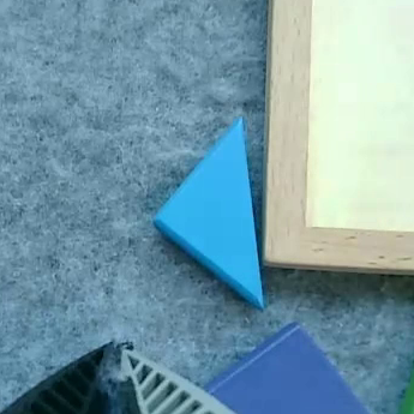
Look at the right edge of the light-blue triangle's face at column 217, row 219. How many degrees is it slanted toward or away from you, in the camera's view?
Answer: Away by 2°.
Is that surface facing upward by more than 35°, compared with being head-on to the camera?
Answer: No.
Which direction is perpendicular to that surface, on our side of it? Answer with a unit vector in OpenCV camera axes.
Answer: [0.02, -0.26, -0.97]
